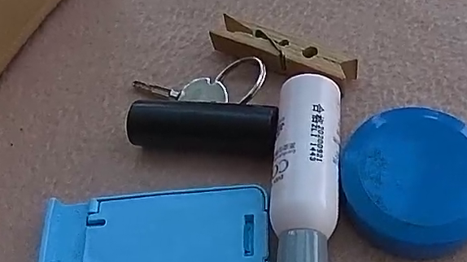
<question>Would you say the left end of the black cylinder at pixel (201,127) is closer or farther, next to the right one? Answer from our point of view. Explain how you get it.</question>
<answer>Ends: left (126,122); right (276,134)
Axis, right to left (right, down, forward): x=-0.96, y=-0.10, z=0.25
Result: farther</answer>
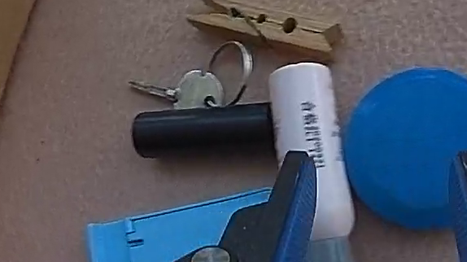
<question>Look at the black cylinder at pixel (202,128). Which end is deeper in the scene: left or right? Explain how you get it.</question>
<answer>Ends: right (272,120); left (132,135)
Axis, left to right (right, down, forward): x=0.92, y=-0.11, z=-0.37
Result: the left end</answer>
